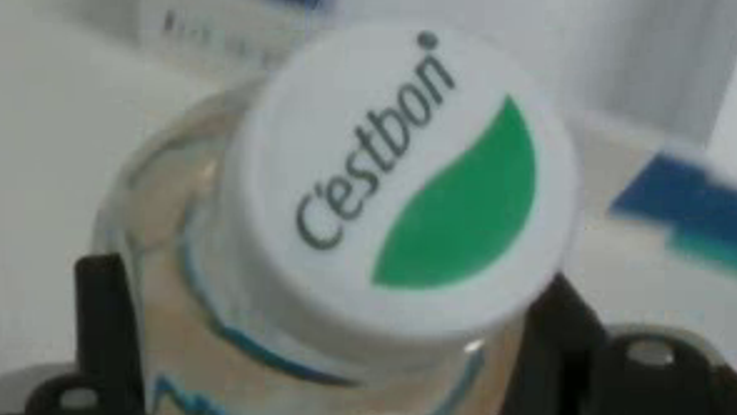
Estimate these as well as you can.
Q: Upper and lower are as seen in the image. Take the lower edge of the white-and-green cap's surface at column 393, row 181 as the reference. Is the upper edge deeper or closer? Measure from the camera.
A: Deeper.
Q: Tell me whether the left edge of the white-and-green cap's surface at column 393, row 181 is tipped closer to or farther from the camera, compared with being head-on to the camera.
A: Closer.
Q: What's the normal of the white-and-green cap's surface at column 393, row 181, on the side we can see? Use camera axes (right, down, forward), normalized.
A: [0.16, -0.38, -0.91]
